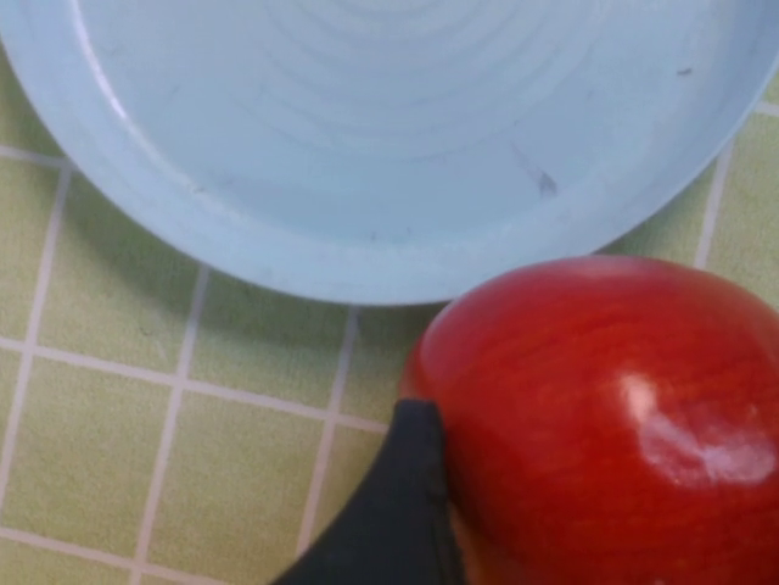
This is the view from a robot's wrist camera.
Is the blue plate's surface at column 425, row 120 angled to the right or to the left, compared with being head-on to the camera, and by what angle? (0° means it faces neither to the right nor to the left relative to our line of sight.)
Left by 1°.
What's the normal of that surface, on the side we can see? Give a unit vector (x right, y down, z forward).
x=-0.06, y=-0.02, z=-1.00
